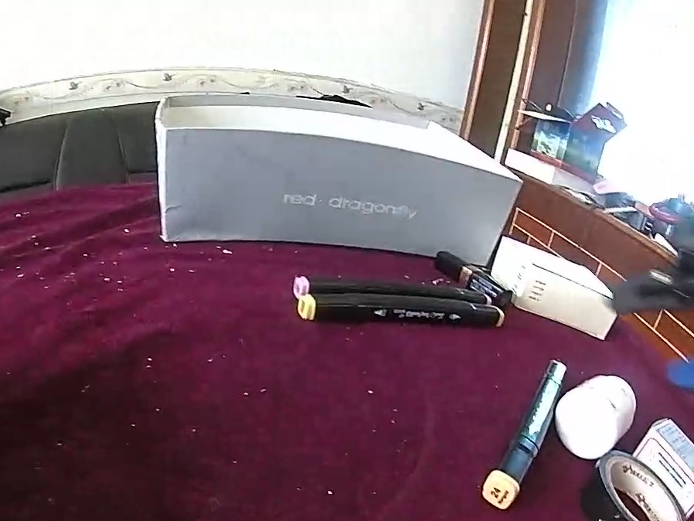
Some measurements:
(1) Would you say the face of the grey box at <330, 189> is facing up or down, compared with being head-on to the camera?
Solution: down
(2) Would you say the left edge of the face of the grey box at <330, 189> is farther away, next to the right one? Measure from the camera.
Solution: no
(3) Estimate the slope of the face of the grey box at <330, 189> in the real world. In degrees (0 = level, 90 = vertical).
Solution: 80°
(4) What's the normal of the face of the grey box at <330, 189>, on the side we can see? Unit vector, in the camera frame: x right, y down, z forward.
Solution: [0.25, 0.52, -0.82]
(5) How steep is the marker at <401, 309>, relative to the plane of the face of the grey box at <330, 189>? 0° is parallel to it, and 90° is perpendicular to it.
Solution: 6°
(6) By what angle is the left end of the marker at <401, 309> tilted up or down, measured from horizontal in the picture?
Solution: 3° up
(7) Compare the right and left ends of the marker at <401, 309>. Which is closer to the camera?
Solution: the left end
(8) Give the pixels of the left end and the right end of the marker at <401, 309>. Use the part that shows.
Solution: <297, 307> and <504, 318>
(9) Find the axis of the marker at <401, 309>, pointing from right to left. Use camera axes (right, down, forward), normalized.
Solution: [-0.90, -0.03, -0.43]
